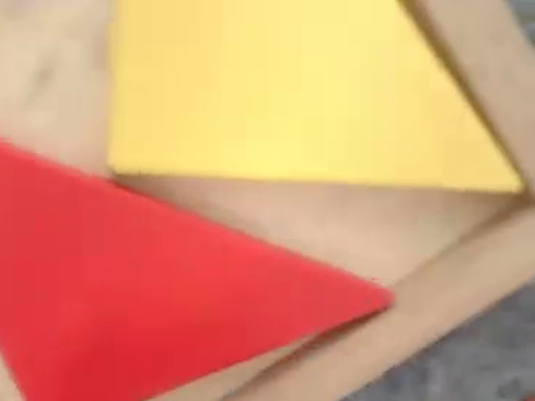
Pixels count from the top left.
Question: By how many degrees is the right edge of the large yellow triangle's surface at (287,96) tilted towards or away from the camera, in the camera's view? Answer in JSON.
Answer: {"direction": "away", "degrees": 14}

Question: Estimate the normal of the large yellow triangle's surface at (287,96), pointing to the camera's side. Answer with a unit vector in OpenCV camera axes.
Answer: x=0.21, y=0.11, z=-0.97

